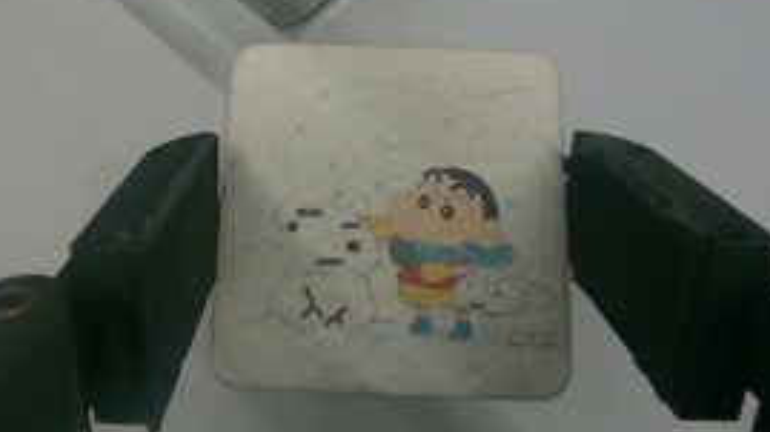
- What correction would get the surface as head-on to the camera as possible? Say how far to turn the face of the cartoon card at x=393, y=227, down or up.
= Turn it 7° down
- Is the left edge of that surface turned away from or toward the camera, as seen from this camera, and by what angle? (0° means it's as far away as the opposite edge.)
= 2° toward the camera
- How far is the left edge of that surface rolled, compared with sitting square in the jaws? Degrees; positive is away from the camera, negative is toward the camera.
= 3
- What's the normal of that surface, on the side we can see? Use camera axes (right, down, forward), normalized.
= x=0.02, y=-0.14, z=-0.99
